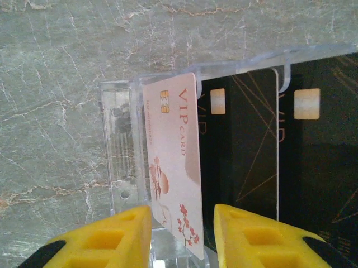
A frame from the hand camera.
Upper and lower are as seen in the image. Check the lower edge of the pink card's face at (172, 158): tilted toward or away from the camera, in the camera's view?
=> away
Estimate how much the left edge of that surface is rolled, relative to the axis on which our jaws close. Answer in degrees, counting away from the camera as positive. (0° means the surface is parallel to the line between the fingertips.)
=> 57
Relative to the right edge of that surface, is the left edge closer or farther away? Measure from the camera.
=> farther away
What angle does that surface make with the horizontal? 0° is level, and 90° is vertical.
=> 65°
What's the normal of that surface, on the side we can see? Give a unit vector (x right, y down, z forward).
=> (-0.84, 0.11, -0.53)
